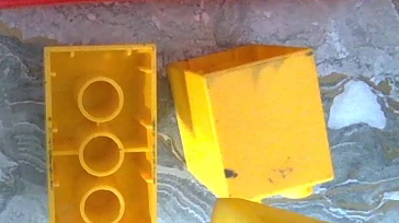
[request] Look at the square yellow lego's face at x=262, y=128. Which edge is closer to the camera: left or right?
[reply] Left.
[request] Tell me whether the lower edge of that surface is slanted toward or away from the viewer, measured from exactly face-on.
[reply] Away.
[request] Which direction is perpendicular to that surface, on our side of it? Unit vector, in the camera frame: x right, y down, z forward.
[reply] x=0.33, y=0.18, z=-0.93
